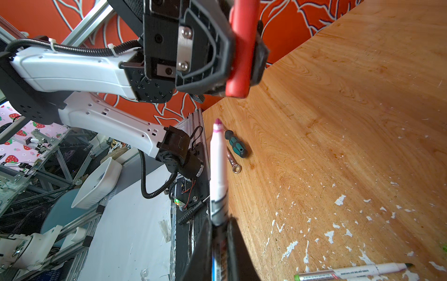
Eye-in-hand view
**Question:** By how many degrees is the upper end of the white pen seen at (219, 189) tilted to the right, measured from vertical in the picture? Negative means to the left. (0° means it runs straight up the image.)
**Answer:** -1

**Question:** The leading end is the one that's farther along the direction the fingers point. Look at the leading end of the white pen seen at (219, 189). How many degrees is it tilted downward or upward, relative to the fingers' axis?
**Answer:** 73 deg up

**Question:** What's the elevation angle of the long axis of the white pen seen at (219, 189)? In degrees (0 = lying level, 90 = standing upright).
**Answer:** 45 deg

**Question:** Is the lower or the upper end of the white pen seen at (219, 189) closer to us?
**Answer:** upper

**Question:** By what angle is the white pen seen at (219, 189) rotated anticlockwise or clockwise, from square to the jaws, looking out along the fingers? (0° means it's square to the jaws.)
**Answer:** 1 deg anticlockwise

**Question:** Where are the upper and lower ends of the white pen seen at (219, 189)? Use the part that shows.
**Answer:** (218, 118) and (220, 280)

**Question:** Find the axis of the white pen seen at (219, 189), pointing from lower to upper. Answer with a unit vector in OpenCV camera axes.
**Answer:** (-0.01, -0.98, -0.20)

